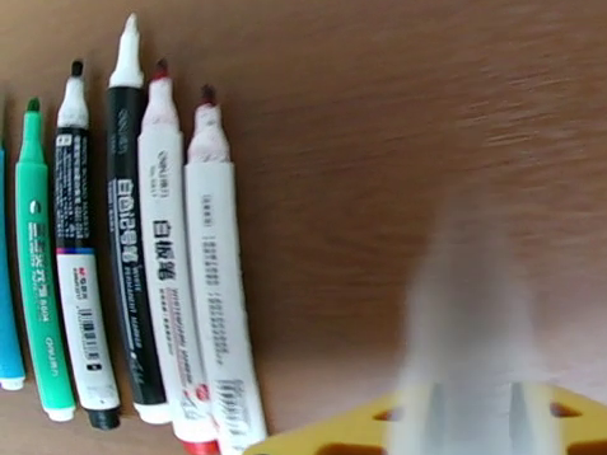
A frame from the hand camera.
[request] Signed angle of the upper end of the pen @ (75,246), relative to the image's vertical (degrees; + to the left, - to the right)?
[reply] 5
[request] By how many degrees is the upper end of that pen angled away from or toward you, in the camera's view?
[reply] 0 degrees
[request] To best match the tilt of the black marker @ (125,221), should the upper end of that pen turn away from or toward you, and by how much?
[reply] 0 degrees
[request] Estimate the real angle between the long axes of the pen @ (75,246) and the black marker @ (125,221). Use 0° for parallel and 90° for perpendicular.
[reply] 0 degrees
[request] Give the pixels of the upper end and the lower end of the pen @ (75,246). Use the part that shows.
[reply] (77,60) and (107,429)
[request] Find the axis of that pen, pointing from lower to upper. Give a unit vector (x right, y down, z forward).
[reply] x=-0.08, y=-1.00, z=0.02
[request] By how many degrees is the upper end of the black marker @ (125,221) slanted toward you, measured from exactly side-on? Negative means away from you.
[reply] -3
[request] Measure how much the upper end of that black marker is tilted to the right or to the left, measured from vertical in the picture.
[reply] left by 3 degrees
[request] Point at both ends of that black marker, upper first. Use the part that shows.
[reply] (132,14) and (156,424)
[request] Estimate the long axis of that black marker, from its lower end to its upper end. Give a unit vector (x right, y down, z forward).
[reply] x=-0.08, y=-1.00, z=0.03
